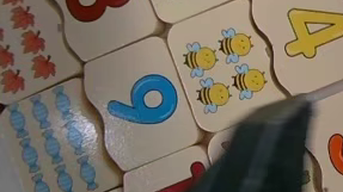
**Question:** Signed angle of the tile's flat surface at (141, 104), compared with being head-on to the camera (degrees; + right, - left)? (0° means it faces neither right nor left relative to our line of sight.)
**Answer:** -28

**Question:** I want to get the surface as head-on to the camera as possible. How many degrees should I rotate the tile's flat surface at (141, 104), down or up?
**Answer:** turn it up by 1°

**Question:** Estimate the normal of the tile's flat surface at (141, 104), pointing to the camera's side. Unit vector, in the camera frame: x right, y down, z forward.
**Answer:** x=-0.42, y=0.00, z=-0.91

